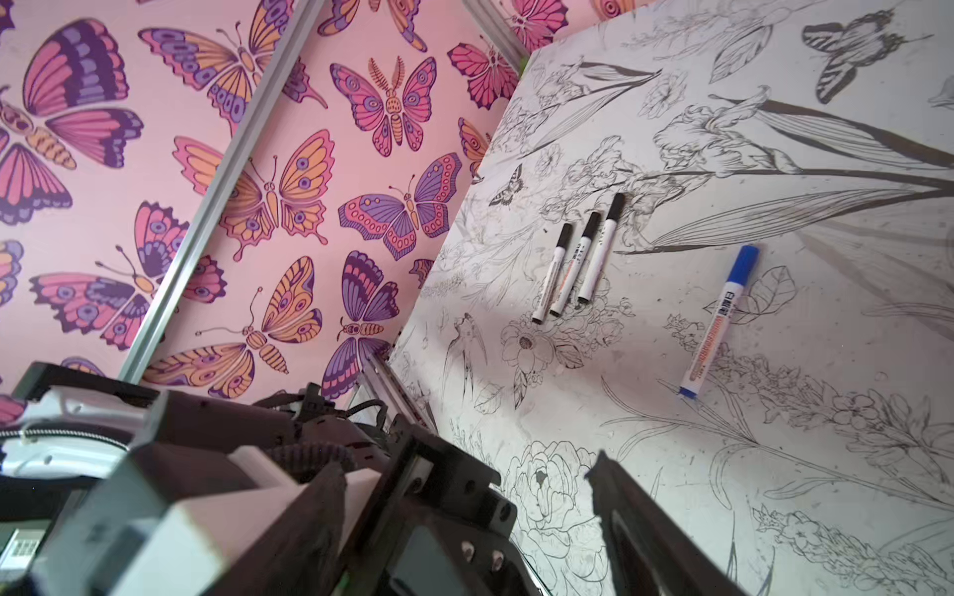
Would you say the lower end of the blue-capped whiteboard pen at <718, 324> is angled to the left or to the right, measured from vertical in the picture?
left
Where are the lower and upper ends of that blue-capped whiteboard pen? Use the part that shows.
<686, 397> and <752, 245>
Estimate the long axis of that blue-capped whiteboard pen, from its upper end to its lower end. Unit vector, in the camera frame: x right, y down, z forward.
[-0.44, 0.90, -0.02]
